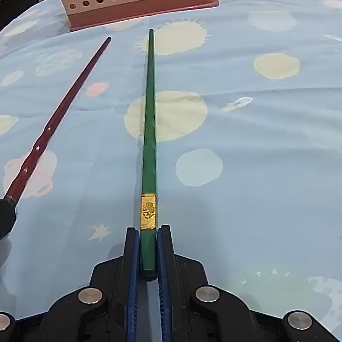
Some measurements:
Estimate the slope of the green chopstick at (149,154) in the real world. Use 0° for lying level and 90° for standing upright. 1 degree
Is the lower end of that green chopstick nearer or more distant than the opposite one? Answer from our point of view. nearer
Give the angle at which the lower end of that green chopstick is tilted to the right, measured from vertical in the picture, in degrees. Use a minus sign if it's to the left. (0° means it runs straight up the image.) -1
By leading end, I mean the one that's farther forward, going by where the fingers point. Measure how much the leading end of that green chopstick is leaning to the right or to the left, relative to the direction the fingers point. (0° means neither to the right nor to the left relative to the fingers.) 1 degree right
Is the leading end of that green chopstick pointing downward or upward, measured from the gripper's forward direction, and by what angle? 33 degrees up
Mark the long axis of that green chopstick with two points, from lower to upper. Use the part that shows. (147,280) and (151,29)
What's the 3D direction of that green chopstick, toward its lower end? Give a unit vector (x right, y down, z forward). (0.04, 0.76, -0.65)
